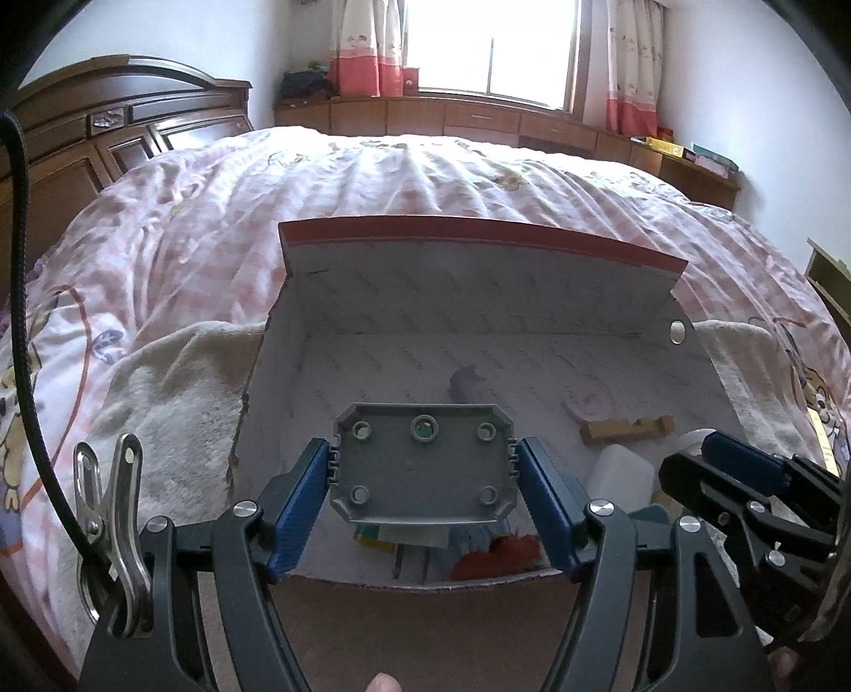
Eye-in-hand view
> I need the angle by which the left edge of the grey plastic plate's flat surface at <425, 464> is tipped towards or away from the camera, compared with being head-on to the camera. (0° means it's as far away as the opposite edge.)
0 deg.
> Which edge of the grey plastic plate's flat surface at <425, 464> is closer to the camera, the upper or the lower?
Lower.
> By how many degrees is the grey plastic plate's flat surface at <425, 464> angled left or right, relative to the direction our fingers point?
Left by 1 deg.
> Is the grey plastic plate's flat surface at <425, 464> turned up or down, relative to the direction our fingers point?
Up.
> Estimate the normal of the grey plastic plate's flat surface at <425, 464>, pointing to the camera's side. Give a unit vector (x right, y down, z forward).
[0.00, -0.49, -0.87]
